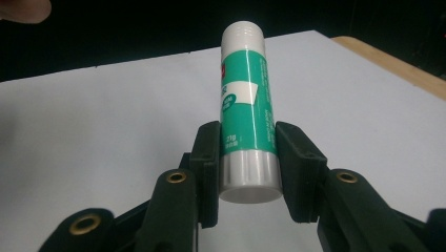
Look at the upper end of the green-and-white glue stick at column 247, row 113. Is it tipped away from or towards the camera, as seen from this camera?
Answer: Away
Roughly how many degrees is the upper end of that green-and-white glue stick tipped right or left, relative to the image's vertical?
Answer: Left by 3 degrees
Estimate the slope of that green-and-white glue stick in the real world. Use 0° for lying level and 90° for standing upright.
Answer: 17 degrees
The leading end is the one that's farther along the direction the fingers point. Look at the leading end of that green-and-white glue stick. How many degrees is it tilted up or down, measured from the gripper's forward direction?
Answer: Up by 42 degrees
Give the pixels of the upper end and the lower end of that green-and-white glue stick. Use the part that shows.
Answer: column 243, row 21 and column 251, row 203
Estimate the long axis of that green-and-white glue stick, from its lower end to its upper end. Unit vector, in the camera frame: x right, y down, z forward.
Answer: (0.02, -0.87, 0.50)
